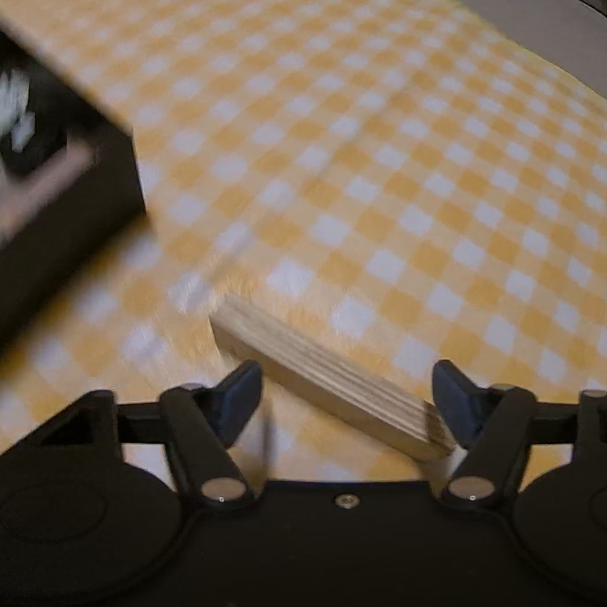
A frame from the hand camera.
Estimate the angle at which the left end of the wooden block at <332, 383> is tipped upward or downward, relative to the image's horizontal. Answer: 31° up
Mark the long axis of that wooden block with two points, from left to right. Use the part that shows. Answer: <214, 307> and <454, 450>
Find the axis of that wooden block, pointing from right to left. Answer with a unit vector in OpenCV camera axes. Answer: [-0.84, -0.52, 0.13]
